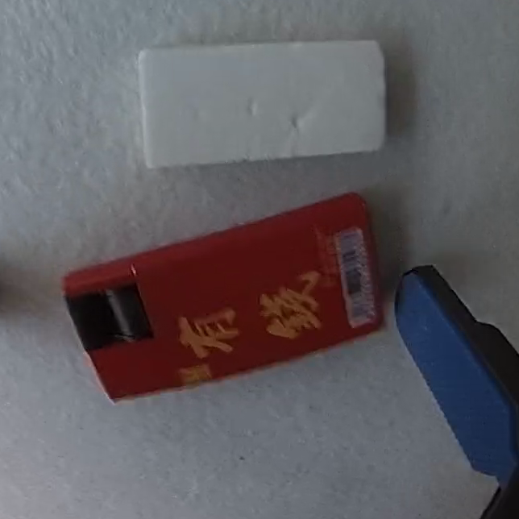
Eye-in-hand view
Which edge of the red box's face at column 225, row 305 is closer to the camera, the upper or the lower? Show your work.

Normal (right, down, forward): [0.16, 0.36, -0.92]
Result: Upper

